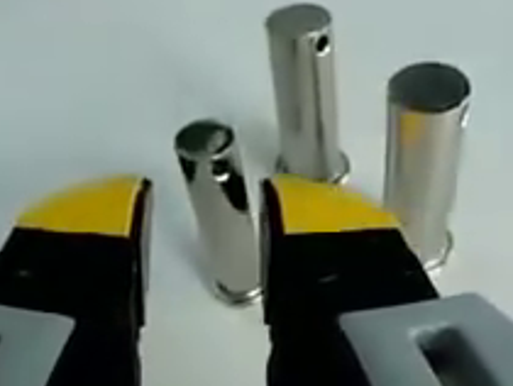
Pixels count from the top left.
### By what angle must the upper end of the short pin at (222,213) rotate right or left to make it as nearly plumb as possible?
Turn it 1 degree left.

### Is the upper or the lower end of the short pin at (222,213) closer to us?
The upper end.

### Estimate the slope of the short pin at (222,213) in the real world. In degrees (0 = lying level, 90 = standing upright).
87 degrees.

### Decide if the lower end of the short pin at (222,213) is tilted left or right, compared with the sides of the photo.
Right.

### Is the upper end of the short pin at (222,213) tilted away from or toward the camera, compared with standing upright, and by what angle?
3 degrees away from the camera.

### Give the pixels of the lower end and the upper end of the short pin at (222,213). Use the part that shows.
(241,306) and (203,119)

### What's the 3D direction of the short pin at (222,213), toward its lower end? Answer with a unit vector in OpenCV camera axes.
(0.10, 0.70, 0.70)

